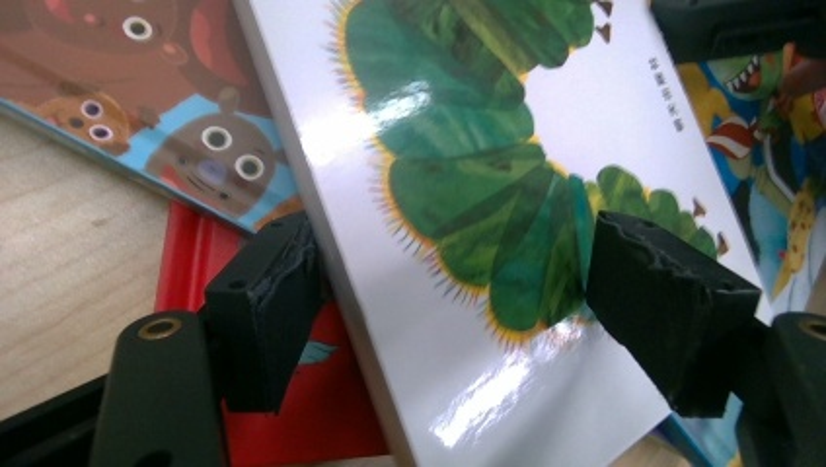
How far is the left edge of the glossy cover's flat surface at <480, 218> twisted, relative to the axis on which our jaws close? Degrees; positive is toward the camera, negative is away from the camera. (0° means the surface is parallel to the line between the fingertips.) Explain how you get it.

Normal (right, down, forward): (0.39, -0.16, -0.91)
Line between the fingertips: (1.00, 0.00, 0.00)
Result: 23

